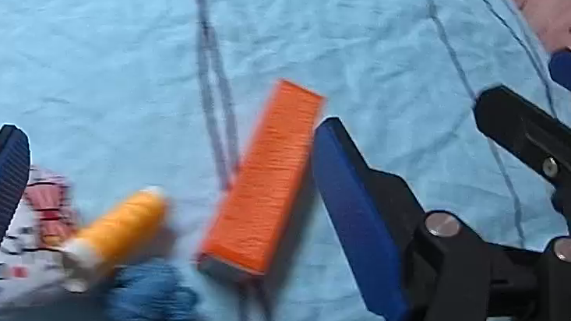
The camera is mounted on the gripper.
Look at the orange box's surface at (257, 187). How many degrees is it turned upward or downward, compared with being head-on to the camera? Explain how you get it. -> Normal (right, down, forward): [0.32, -0.42, -0.85]
Result: 23° up
